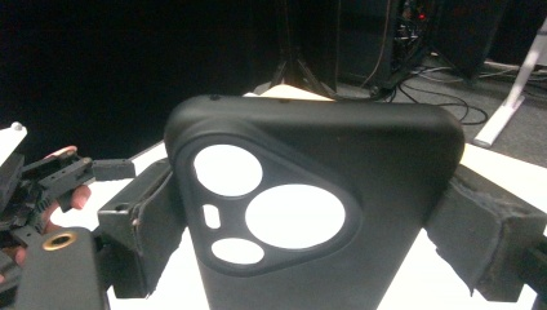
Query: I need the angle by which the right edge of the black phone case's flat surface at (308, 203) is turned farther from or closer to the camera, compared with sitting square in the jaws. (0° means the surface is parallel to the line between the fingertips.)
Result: 1° closer
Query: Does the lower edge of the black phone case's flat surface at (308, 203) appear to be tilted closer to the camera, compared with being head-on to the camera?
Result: No
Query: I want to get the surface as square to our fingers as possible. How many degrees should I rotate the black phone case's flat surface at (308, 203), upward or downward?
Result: Turn it 13° up
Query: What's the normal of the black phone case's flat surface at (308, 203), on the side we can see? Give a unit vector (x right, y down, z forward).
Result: [-0.01, 0.50, -0.87]
